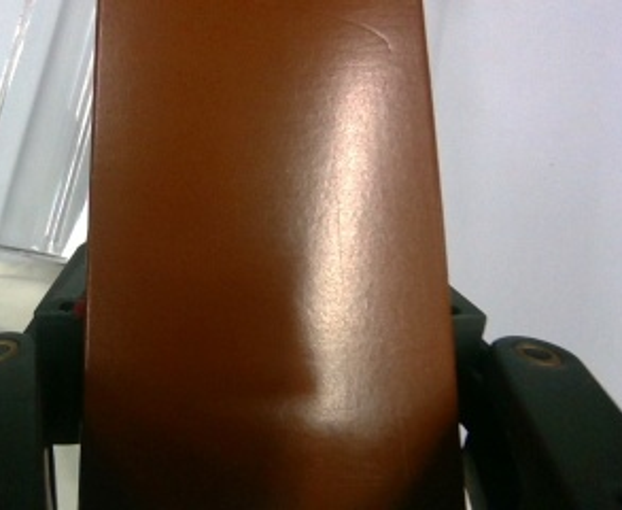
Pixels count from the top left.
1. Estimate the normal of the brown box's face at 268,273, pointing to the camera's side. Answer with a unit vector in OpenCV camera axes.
(0.24, -0.12, -0.96)
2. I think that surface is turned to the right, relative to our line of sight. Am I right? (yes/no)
yes
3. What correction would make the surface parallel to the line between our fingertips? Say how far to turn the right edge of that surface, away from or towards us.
0°
